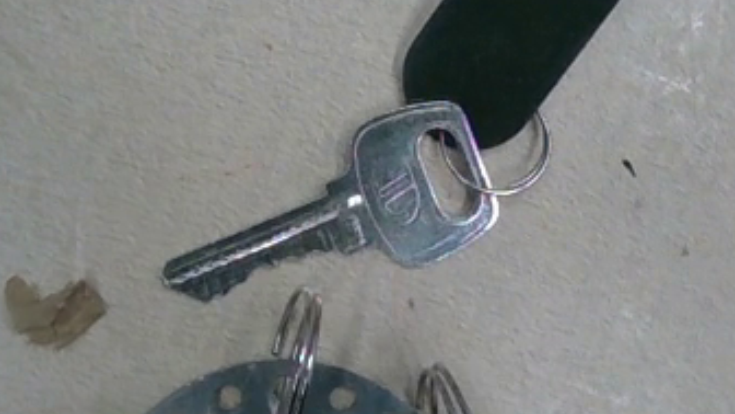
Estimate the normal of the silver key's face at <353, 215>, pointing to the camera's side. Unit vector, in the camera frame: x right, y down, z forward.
[0.11, 0.12, -0.99]
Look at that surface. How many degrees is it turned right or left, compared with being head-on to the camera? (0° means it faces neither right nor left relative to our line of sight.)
5 deg right
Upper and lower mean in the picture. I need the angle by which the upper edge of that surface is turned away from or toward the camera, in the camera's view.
8 deg toward the camera
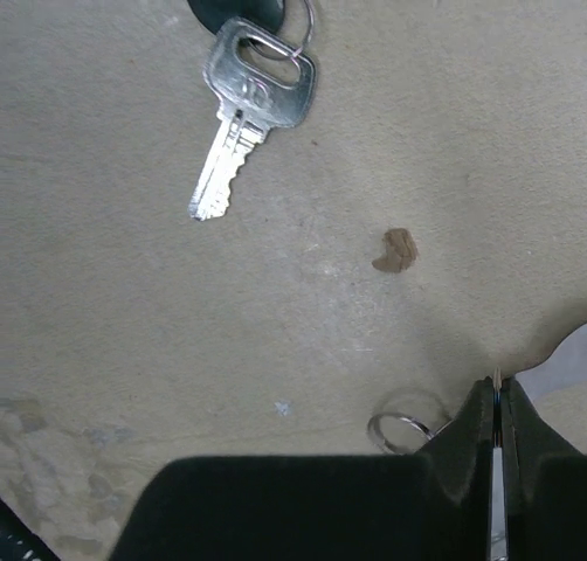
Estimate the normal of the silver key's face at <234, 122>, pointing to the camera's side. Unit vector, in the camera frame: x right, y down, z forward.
[-0.22, 0.44, -0.87]
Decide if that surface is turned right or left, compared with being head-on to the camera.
left
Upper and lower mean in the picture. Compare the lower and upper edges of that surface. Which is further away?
the lower edge
